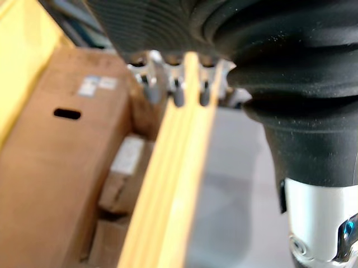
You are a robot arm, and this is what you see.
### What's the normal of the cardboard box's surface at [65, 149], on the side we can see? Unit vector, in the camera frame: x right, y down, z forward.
(-0.08, -0.32, -0.95)

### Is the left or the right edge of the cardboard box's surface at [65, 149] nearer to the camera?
right

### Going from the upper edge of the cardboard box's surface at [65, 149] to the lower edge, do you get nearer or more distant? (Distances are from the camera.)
nearer

